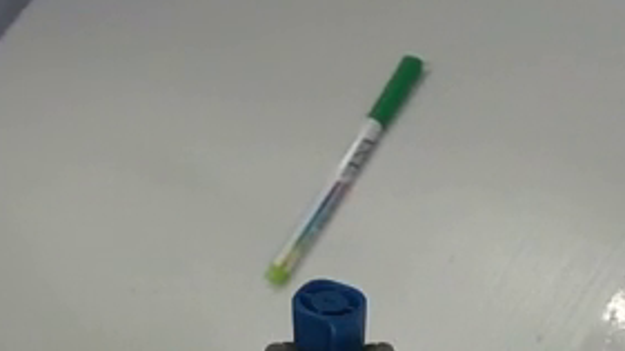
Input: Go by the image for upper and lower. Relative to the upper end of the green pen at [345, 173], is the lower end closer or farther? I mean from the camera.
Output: closer
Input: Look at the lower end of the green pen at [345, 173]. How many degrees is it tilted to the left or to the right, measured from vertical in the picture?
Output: left by 33 degrees
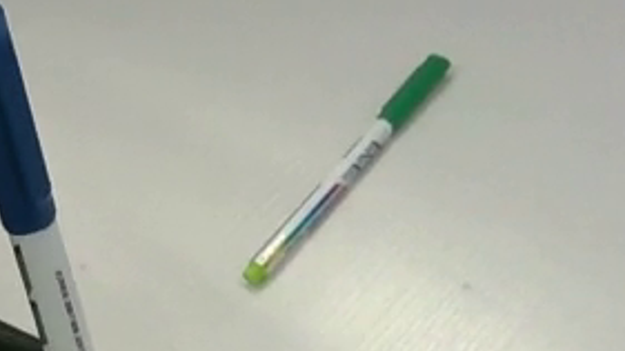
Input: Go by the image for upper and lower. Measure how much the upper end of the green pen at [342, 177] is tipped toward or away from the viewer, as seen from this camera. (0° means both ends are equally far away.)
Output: away by 25 degrees
